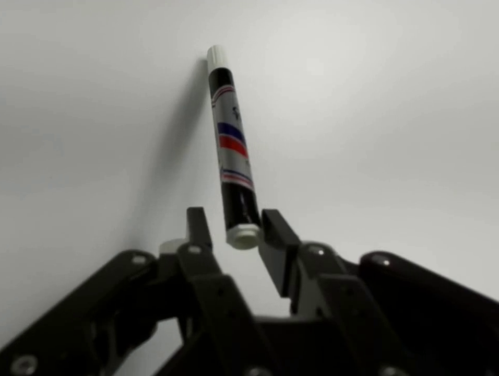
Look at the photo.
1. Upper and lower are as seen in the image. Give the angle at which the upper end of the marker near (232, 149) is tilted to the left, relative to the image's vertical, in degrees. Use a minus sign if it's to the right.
8
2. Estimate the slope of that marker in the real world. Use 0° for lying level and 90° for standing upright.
31°
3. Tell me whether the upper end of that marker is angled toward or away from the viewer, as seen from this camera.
away
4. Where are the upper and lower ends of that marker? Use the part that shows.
(218, 44) and (246, 249)
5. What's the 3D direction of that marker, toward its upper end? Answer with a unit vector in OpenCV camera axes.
[-0.12, -0.77, 0.63]
